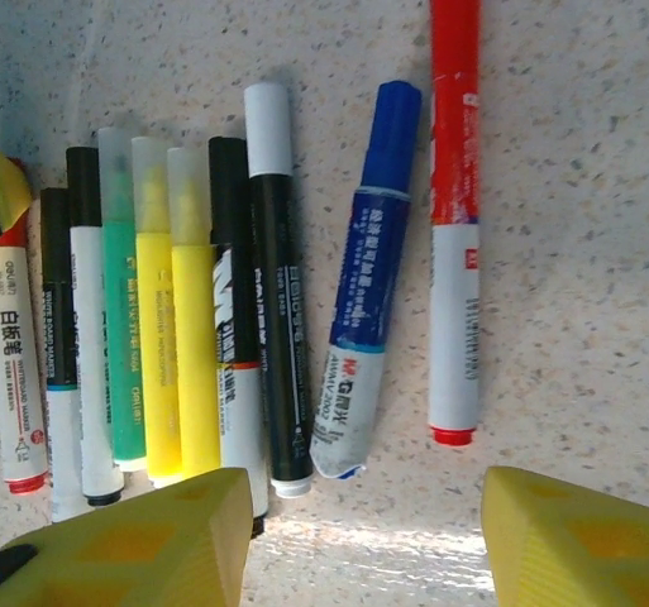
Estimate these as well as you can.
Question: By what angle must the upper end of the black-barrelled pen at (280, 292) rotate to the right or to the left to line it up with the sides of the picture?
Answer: Turn it 4° right

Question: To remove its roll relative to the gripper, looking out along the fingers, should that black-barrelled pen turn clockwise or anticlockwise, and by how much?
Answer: Turn it 4° clockwise

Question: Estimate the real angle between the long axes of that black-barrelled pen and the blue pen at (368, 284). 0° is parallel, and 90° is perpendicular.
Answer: 13°

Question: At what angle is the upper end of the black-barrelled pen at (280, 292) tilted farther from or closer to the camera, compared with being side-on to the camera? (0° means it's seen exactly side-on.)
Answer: 0°

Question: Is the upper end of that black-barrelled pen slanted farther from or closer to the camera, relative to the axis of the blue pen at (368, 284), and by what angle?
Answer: 3° farther

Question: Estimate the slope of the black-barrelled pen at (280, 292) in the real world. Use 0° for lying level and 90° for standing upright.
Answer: 0°

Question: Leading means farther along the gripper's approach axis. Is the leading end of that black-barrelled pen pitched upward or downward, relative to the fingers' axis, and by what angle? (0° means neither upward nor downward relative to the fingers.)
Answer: 67° up

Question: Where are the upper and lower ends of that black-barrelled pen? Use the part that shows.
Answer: (264, 81) and (296, 496)

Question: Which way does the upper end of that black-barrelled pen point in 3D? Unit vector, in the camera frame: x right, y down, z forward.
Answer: [-0.07, -1.00, -0.03]

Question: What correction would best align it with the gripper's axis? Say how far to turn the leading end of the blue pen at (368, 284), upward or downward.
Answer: Turn it 68° down

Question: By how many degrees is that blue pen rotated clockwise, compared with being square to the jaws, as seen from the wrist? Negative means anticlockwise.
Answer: 11

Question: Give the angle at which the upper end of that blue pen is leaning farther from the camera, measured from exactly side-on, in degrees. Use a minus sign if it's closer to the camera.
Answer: -2

